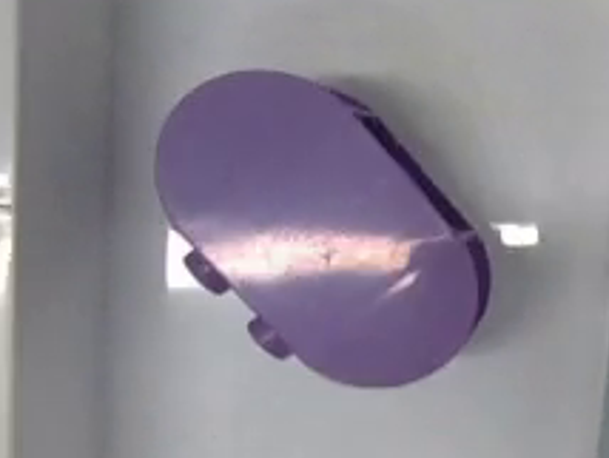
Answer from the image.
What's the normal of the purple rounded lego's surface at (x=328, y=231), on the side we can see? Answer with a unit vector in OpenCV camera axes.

[-0.21, 0.05, -0.98]

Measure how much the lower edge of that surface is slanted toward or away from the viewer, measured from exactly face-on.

3 degrees away

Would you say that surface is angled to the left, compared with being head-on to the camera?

Yes

